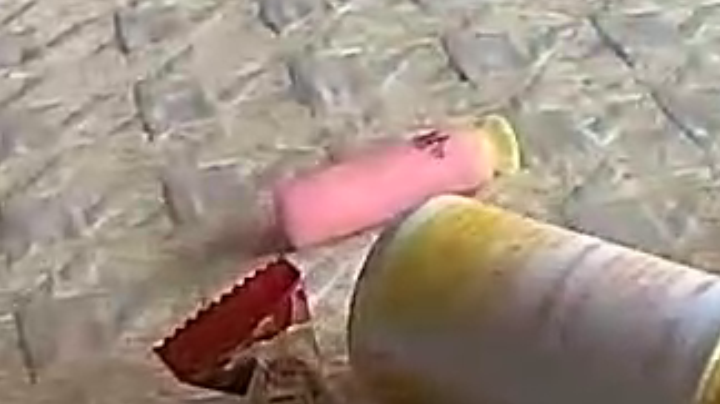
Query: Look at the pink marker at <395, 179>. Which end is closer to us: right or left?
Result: The left end
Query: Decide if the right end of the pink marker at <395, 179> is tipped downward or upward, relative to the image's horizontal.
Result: Upward
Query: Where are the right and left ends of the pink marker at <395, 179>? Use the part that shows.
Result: <516, 137> and <274, 222>
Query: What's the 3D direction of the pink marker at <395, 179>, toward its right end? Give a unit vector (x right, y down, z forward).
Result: [0.92, -0.32, 0.24]
